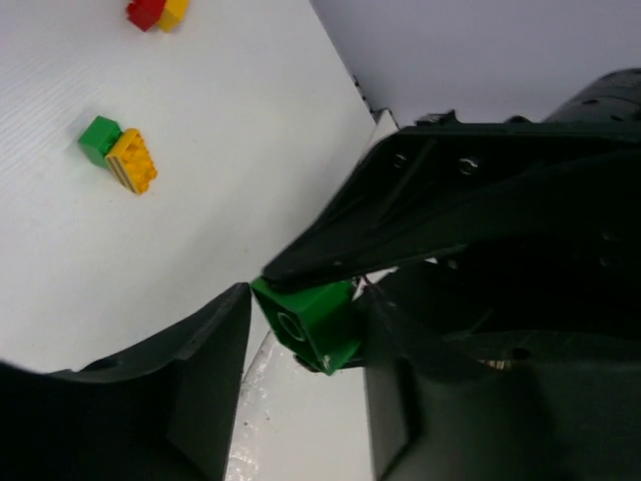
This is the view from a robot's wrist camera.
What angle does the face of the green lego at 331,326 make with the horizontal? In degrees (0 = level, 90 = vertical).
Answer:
17 degrees
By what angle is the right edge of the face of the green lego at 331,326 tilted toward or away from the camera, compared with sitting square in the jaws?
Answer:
away by 40 degrees
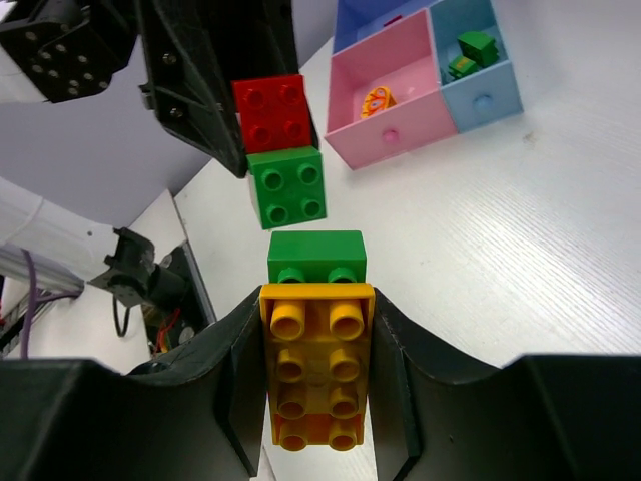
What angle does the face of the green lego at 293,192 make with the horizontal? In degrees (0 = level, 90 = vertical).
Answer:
68 degrees
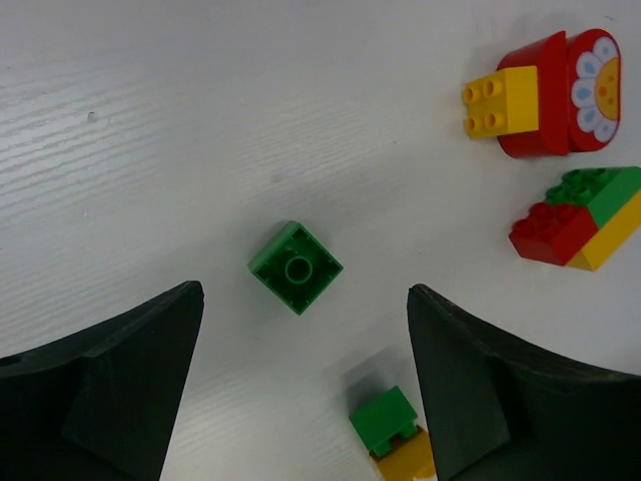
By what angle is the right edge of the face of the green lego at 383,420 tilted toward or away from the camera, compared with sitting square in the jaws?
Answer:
toward by 7 degrees
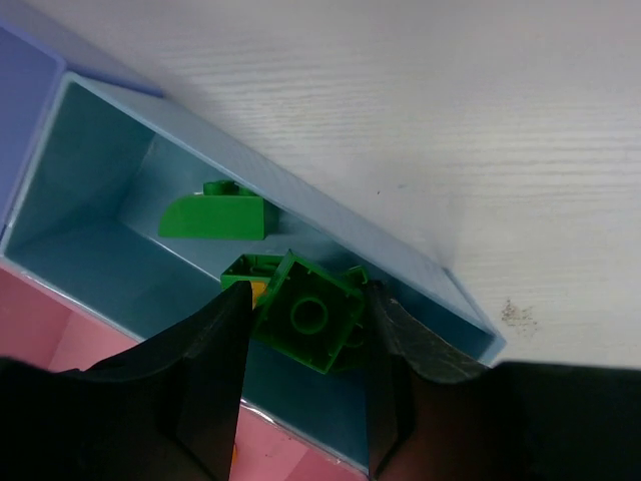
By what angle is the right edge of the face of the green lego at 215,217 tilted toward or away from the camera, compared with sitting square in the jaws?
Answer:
toward by 6 degrees
